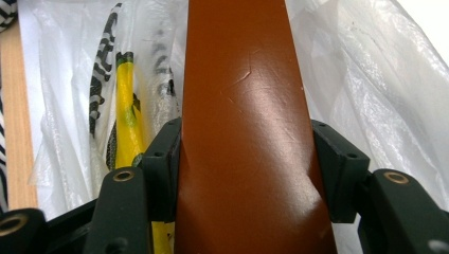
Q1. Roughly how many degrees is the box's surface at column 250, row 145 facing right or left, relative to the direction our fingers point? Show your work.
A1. Normal (right, down, forward): (0.00, -0.41, -0.91)
Fingers: (-0.01, -0.31, 0.95)
Result: left by 1°

